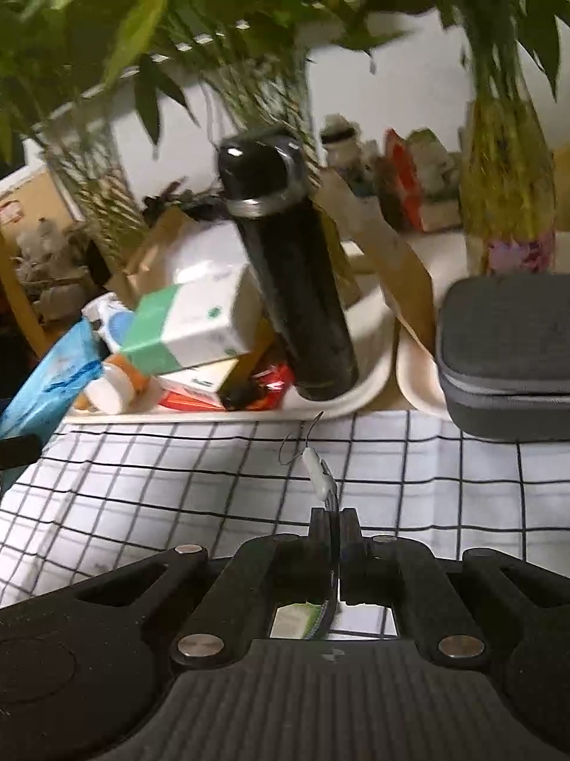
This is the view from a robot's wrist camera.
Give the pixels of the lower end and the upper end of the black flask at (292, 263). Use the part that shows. (332, 399) and (252, 130)
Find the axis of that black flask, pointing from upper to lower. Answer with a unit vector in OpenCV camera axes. [0.27, 0.68, 0.68]
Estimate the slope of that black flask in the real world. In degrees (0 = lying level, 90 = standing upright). 87°
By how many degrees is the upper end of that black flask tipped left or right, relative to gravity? right by 2°
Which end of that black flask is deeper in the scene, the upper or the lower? lower
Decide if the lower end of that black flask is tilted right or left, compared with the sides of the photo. right
